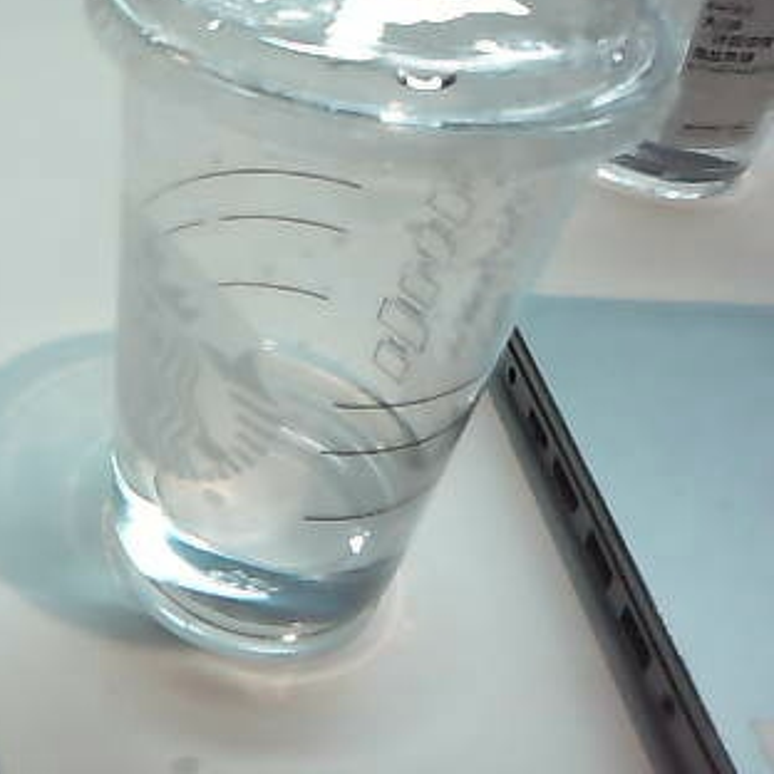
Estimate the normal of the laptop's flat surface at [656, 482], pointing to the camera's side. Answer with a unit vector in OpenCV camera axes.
x=0.22, y=-0.73, z=-0.65
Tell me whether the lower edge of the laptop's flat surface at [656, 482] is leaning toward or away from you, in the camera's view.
Toward.
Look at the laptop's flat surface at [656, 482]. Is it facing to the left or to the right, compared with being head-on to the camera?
Right.
